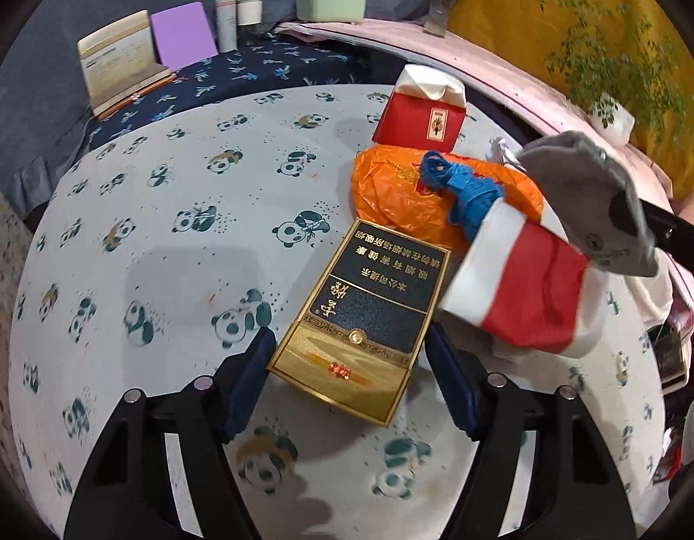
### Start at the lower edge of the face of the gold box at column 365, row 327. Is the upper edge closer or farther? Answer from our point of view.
farther

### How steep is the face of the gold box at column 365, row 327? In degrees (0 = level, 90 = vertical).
6 degrees

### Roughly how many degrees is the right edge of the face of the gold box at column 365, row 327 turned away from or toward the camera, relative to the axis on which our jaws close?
toward by 2 degrees

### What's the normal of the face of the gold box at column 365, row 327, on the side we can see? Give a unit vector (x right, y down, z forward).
(-0.02, -0.50, -0.87)

